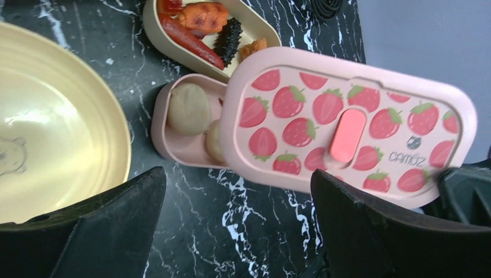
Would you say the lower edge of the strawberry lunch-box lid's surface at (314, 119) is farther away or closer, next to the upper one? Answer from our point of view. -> Farther away
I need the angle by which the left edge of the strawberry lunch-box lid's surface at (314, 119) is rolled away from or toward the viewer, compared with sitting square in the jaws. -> 1 degree away
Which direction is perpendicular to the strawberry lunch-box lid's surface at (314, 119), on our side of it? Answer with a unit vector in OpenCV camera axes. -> (0.01, 0.28, -0.96)
